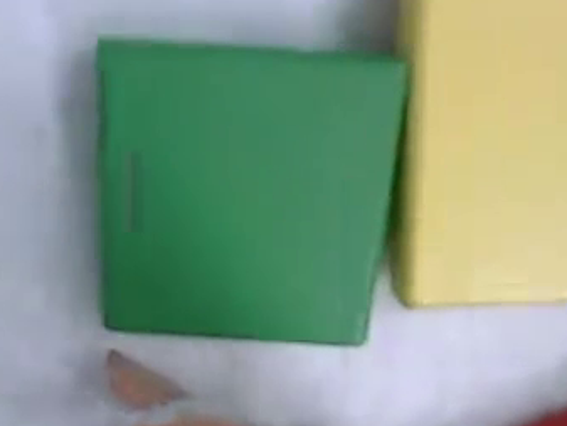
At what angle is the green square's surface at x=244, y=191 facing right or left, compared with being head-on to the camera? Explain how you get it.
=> Normal (right, down, forward): x=0.12, y=0.23, z=-0.97
Result: right by 4 degrees
